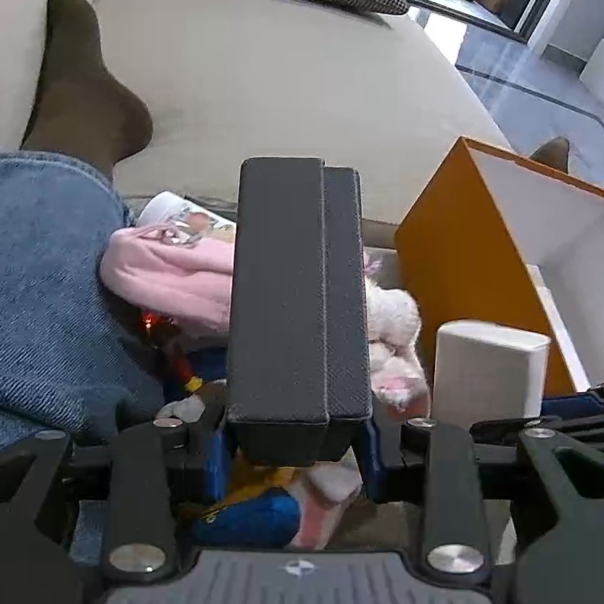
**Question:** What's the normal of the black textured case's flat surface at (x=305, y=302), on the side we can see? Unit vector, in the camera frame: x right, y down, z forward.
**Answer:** [0.02, -0.44, -0.90]

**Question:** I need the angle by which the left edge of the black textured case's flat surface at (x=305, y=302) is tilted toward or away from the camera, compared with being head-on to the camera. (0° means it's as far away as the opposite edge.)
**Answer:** 2° toward

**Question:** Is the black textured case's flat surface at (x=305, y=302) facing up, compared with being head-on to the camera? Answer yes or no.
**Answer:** yes

